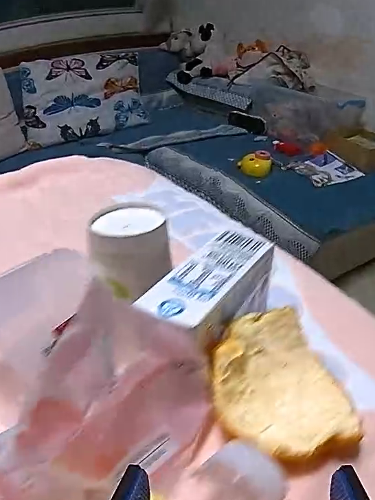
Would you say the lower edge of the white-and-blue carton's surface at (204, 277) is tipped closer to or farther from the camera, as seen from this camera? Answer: closer
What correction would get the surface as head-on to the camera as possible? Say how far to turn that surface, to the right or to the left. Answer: 0°
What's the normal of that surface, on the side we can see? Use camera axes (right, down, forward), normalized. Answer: [-0.03, -0.86, -0.51]
